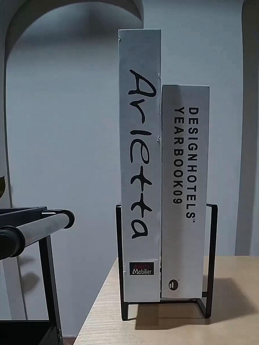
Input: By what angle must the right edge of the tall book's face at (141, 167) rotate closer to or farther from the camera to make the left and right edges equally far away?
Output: Turn it farther from the camera by 1 degree.
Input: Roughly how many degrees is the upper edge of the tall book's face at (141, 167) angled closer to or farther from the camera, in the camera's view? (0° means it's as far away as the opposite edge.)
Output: Farther from the camera by 6 degrees.
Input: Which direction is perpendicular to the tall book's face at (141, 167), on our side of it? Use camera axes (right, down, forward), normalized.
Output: x=-0.06, y=-0.08, z=-1.00
